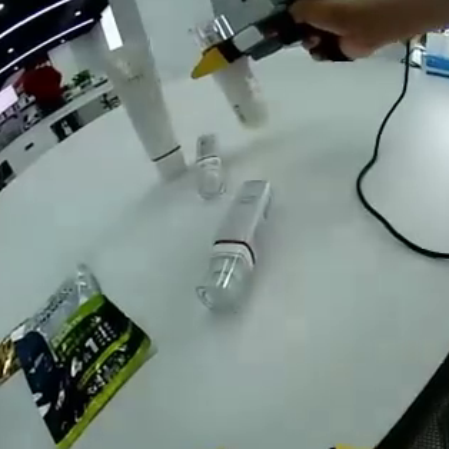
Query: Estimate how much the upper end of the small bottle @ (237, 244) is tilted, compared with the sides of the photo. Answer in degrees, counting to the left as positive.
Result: -17
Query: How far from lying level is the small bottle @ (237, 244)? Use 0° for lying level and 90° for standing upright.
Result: 5 degrees
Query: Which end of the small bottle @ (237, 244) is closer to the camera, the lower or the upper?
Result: the lower end
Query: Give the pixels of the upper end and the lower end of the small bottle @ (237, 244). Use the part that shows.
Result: (258, 178) and (217, 311)
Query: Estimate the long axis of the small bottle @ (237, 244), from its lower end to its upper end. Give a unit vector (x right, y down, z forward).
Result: x=0.25, y=-0.72, z=0.64
